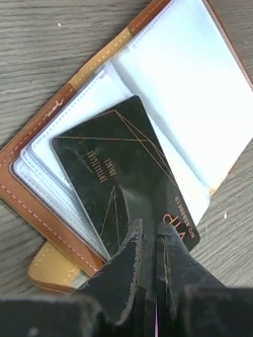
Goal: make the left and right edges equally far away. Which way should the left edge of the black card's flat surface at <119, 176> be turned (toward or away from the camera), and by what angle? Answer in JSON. {"turn": "away", "degrees": 34}
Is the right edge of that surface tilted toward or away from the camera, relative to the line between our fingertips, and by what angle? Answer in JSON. {"direction": "away", "degrees": 40}
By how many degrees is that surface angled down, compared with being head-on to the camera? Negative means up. -6
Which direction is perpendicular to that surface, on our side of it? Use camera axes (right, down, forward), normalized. (0.58, -0.10, -0.81)
